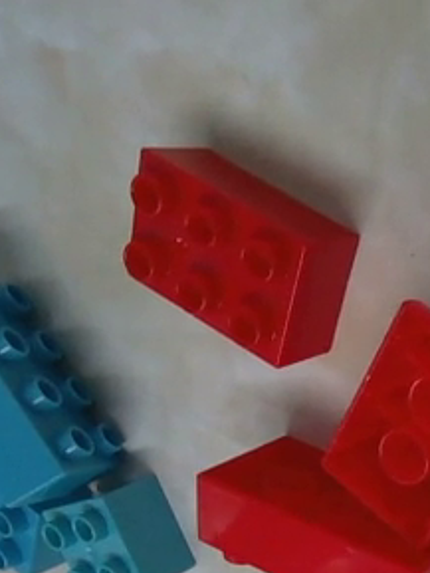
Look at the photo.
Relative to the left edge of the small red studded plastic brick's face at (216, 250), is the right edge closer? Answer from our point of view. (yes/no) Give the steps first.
Normal (right, down, forward): [-0.71, 0.16, -0.68]
Result: yes
